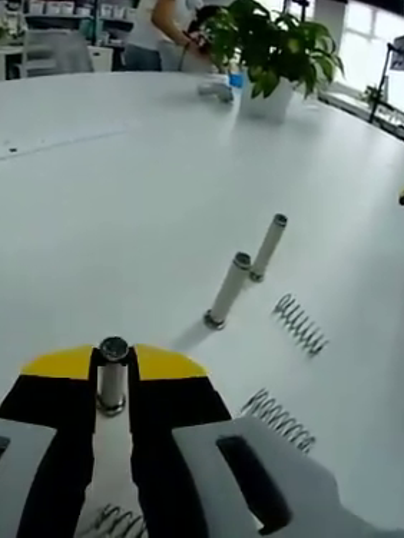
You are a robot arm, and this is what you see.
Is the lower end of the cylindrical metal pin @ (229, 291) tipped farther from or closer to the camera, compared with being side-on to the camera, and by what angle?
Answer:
44° farther
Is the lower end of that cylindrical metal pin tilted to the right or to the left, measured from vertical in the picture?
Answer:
Left
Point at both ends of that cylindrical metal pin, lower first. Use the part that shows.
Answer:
(210, 328) and (246, 253)
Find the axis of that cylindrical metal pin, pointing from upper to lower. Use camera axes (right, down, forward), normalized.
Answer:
[-0.25, 0.71, 0.66]
